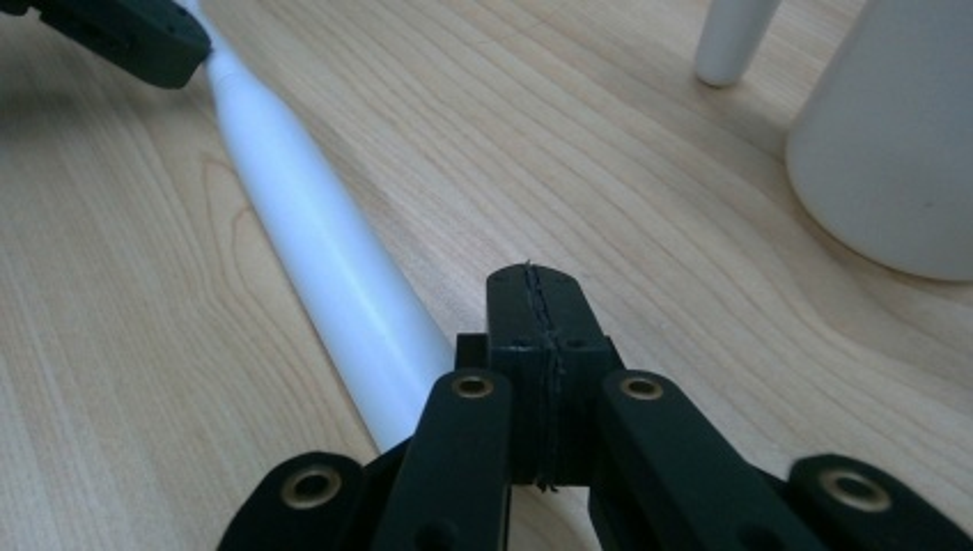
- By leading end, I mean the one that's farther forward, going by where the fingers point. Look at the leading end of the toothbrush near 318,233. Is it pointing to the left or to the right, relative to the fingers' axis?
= Left
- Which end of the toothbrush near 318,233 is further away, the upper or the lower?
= Upper
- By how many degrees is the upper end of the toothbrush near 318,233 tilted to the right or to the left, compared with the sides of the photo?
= 30° left
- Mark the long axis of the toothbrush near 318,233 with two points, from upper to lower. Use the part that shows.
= 187,1 and 427,424
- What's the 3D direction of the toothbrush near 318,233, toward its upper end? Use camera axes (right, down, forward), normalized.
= (-0.54, -0.73, 0.41)
